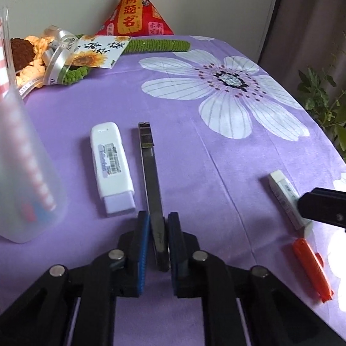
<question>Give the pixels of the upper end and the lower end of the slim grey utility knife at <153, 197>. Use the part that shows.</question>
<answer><143, 122> and <165, 271></answer>
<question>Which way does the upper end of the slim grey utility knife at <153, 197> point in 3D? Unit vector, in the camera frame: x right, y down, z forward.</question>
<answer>x=-0.18, y=-0.84, z=0.51</answer>
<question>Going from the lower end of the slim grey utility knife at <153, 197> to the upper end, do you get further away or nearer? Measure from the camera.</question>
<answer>further away</answer>
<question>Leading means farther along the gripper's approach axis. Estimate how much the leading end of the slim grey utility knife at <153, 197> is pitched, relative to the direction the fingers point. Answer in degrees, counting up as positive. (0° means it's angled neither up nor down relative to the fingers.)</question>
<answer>42</answer>
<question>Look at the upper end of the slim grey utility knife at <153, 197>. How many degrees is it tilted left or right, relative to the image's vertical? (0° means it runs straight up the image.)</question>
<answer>left by 9 deg</answer>
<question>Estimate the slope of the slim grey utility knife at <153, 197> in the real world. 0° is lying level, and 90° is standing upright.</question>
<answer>1 deg</answer>
